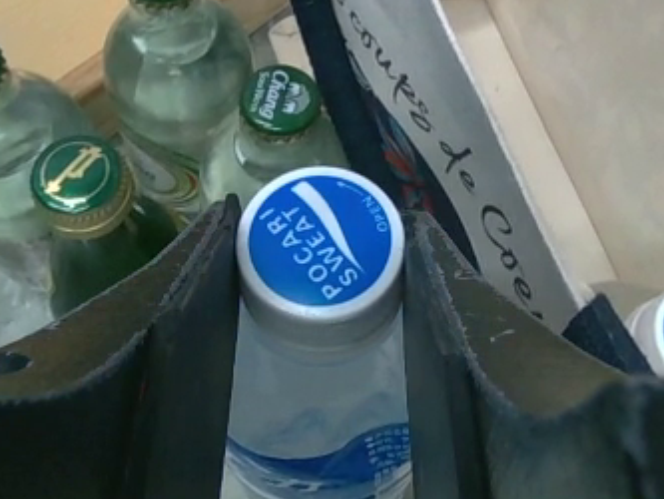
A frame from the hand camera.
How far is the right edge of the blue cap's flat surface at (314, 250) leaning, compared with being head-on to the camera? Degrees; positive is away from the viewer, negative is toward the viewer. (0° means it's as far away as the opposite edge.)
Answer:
-2
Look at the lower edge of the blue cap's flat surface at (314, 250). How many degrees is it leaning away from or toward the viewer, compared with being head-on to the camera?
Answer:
Toward the viewer by 25°.
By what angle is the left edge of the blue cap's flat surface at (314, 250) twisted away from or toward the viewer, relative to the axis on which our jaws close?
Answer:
Toward the viewer by 1°.
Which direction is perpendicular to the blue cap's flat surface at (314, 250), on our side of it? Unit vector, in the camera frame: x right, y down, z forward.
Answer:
x=-0.02, y=-0.43, z=-0.90
